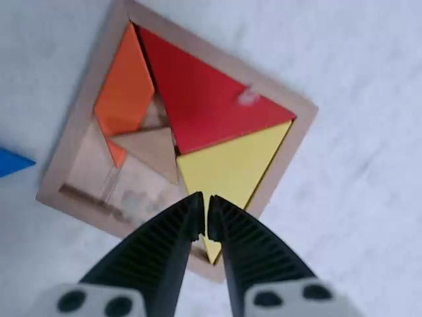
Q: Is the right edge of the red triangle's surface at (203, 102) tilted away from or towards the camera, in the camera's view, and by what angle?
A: away from the camera by 1°
